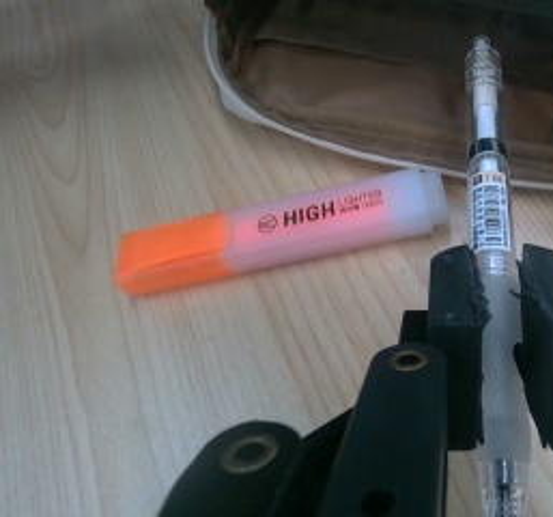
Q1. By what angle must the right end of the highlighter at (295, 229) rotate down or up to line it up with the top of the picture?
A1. turn it down by 13 degrees

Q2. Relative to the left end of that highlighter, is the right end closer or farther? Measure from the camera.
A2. closer

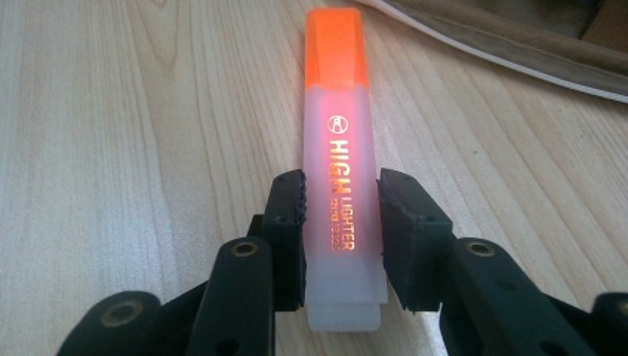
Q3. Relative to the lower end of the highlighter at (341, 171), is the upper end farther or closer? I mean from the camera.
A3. farther

